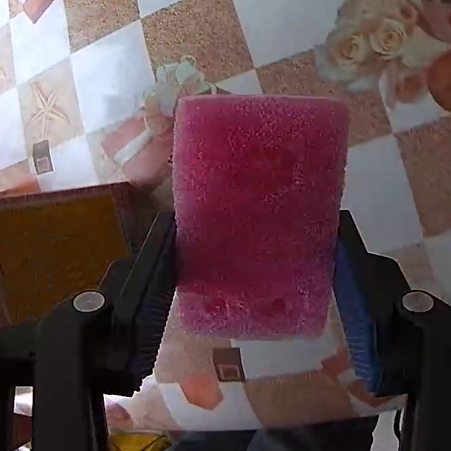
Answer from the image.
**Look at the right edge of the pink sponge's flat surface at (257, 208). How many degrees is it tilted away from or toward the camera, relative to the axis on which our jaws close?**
9° toward.

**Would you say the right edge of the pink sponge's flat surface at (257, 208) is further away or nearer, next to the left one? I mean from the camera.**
Nearer.

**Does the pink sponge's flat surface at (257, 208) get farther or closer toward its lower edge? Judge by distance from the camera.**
Farther.

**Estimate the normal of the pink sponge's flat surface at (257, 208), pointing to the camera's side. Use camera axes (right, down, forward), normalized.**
(-0.21, 0.31, -0.93)

